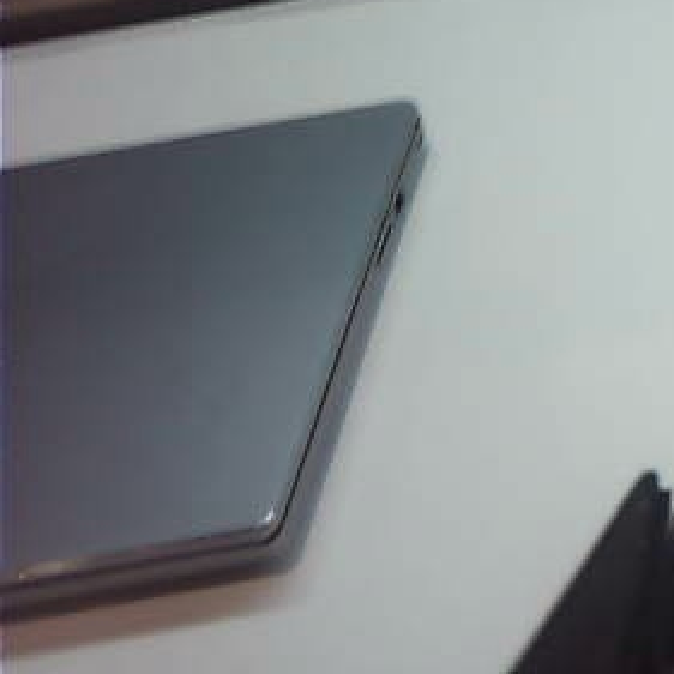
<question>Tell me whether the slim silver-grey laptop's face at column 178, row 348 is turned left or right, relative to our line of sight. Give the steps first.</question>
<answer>Normal (right, down, forward): (-0.34, -0.72, -0.60)
Result: Left.</answer>
